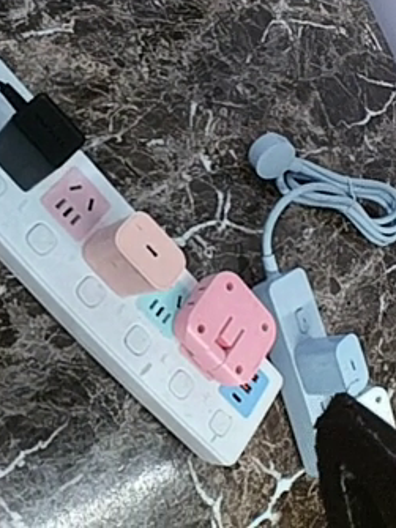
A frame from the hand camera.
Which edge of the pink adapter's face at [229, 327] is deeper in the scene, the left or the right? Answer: the right edge
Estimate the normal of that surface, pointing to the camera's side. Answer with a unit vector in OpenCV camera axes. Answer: x=0.60, y=-0.16, z=-0.79
